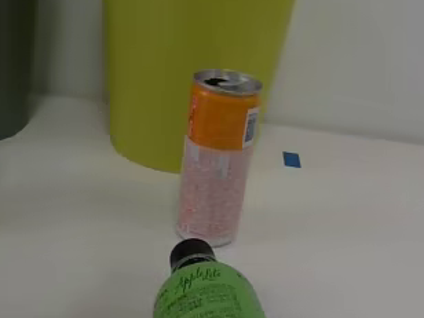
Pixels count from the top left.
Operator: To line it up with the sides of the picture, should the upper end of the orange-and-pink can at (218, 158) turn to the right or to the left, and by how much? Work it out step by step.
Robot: Ends: upper (231, 71); lower (205, 244)
Result: Turn it 8 deg to the left.
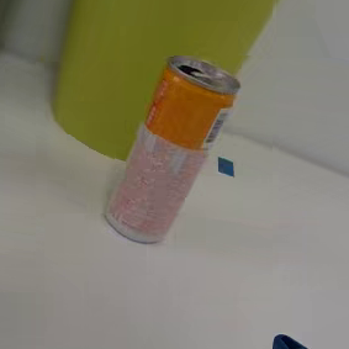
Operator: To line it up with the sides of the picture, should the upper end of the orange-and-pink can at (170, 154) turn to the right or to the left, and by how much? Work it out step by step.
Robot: Ends: upper (211, 64); lower (131, 238)
Result: Turn it 25 deg to the left.
